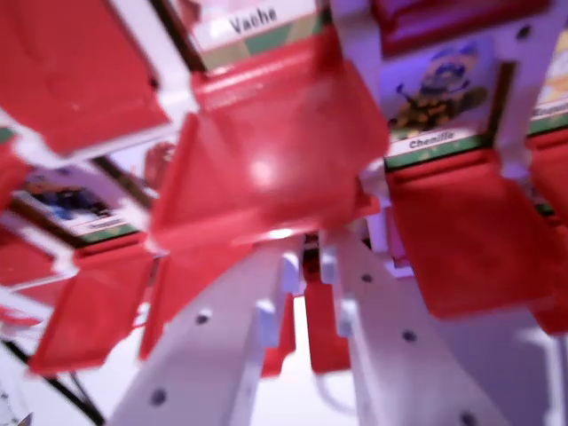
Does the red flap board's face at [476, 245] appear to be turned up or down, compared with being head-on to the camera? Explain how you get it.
Normal (right, down, forward): [-0.28, -0.59, -0.76]
Result: up
